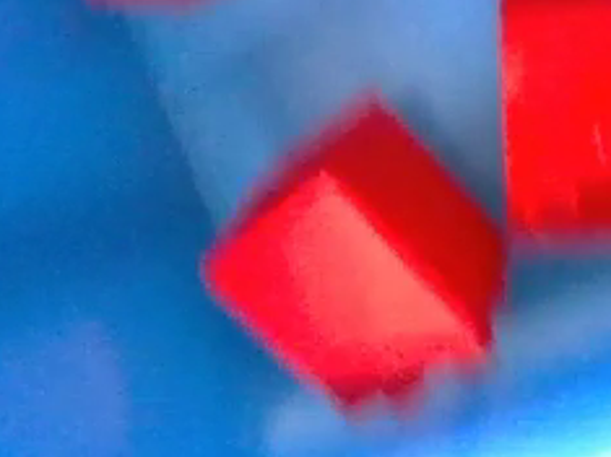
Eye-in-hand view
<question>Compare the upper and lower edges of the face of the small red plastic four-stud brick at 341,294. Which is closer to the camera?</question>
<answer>Upper</answer>
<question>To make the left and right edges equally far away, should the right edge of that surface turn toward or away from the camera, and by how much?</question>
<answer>Turn it 15° away from the camera</answer>
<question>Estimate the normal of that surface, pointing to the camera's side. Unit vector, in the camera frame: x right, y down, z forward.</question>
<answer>x=-0.28, y=0.22, z=-0.93</answer>
